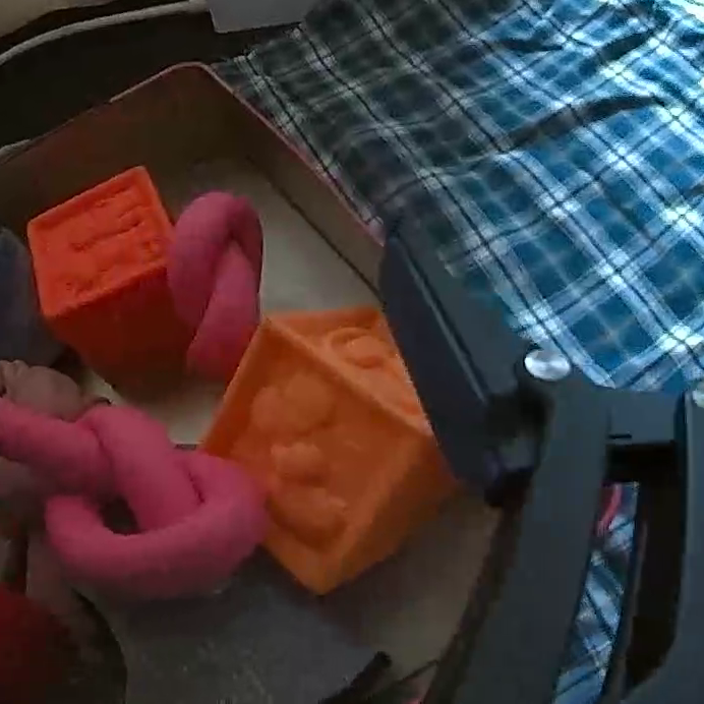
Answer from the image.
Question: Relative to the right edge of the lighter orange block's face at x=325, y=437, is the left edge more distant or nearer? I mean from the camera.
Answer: more distant

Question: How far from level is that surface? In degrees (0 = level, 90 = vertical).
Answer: 32 degrees

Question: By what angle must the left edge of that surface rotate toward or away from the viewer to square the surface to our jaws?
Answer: turn it 44 degrees toward the viewer

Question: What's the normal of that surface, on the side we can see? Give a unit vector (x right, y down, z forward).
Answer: [-0.50, -0.01, -0.87]

